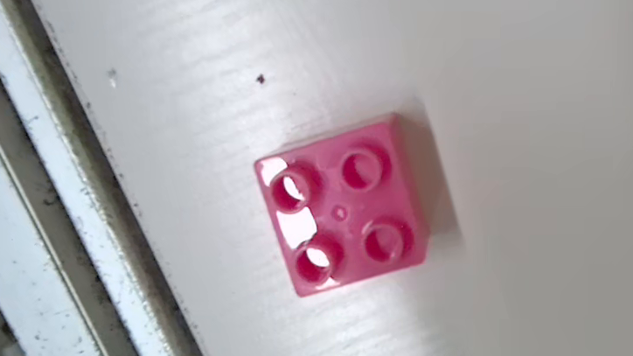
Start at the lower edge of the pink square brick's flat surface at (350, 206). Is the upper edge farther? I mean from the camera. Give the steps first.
Normal (right, down, forward): x=-0.22, y=0.18, z=-0.96
Result: No
